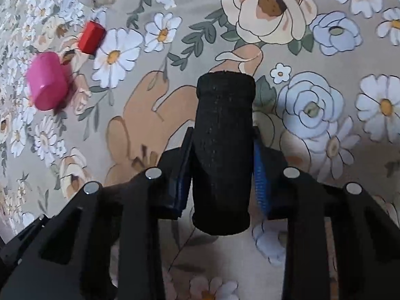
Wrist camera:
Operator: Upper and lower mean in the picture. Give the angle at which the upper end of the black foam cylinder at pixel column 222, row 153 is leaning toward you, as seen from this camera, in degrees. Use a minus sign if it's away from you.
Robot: 3
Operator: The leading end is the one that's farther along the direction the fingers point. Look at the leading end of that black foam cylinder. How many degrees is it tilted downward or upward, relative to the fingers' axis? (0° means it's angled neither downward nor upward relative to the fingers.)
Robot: 58 degrees up
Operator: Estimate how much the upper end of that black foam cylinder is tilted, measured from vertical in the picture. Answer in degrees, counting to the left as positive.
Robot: 1
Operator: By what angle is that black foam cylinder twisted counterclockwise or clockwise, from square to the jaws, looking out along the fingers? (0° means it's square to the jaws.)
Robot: 1 degree CCW
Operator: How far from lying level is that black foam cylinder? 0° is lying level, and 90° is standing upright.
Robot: 2 degrees
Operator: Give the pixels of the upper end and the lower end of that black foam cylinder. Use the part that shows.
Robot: column 222, row 71 and column 223, row 235
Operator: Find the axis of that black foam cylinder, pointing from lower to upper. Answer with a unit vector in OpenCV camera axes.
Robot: [0.01, -1.00, -0.02]
